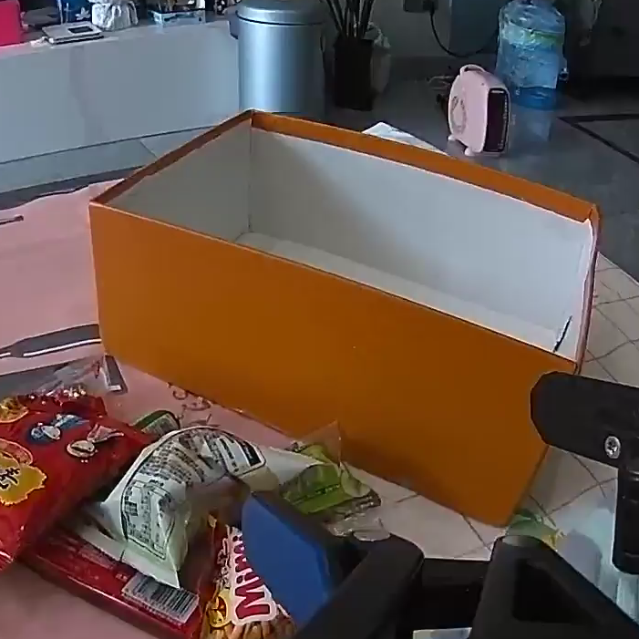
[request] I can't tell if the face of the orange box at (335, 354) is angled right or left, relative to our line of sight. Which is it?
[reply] left
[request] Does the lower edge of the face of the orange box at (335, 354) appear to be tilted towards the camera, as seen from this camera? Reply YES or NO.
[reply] NO
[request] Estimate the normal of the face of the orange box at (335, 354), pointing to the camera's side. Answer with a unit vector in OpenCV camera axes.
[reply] x=-0.41, y=0.48, z=-0.78
